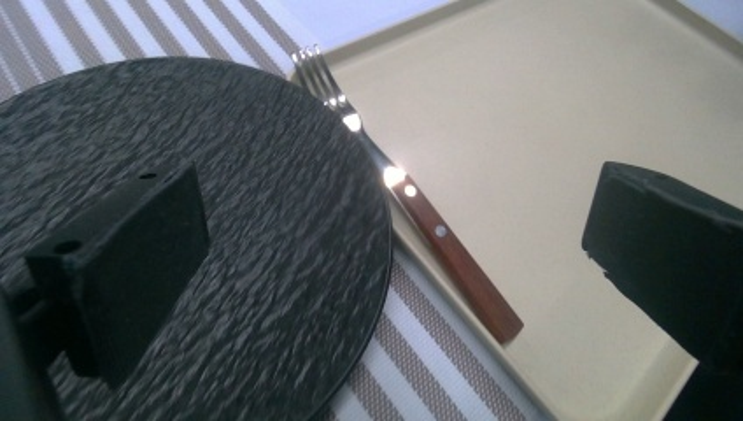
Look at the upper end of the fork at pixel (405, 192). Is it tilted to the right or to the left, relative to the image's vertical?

to the left

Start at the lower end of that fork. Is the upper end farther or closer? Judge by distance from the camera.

farther

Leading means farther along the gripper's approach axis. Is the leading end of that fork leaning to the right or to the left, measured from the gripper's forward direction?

to the left

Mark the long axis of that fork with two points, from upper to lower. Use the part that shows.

(296, 50) and (515, 336)

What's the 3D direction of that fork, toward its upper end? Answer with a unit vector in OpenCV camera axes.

[-0.53, -0.75, 0.39]

